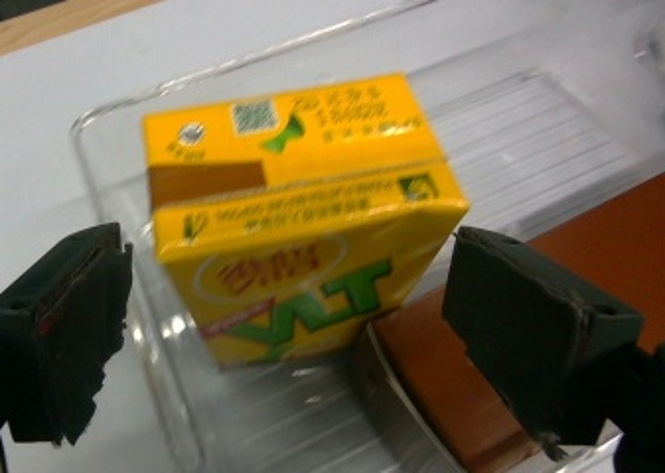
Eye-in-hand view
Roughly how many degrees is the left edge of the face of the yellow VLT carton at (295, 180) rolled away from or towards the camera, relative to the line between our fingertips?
3° away from the camera
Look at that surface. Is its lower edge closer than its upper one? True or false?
true
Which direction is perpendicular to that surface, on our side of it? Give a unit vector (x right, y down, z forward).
(0.12, -0.44, -0.89)
